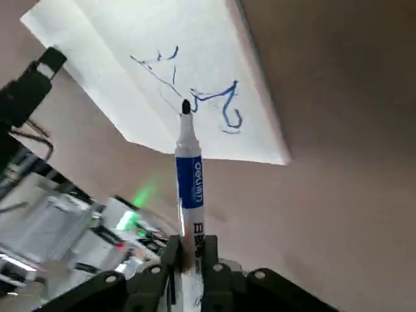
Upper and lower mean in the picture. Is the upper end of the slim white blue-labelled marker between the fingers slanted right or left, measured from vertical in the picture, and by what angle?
2° left

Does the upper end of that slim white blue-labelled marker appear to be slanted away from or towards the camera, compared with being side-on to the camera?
towards

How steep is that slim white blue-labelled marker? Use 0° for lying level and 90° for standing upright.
39°

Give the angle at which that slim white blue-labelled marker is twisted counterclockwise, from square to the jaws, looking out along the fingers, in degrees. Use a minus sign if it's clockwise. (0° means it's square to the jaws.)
1

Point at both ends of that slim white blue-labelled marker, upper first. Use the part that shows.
x=185, y=99 and x=194, y=310

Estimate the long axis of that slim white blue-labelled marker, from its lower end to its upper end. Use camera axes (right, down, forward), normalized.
x=-0.03, y=-0.98, z=-0.18

